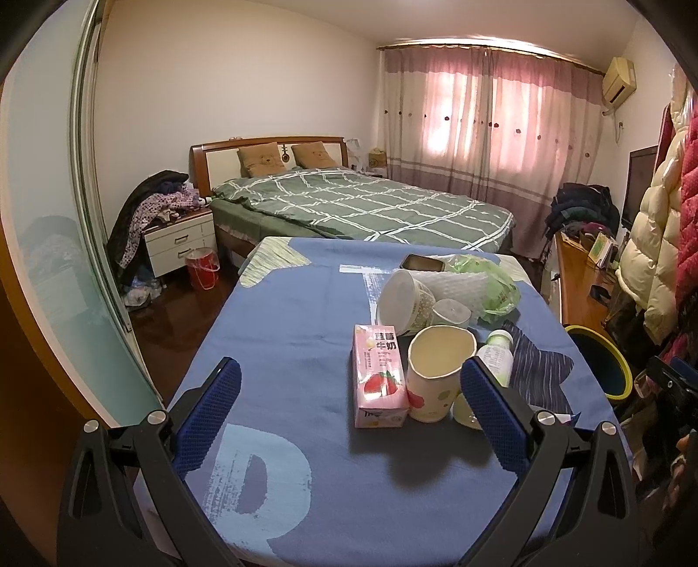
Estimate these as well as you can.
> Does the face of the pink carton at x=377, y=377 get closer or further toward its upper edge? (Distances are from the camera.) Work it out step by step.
Normal (right, down, forward): (0.04, -0.88, -0.48)
Result: further
